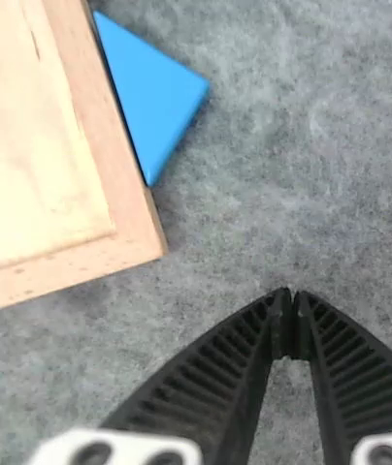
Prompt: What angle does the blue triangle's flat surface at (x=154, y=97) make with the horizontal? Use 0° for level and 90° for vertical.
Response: 1 degree

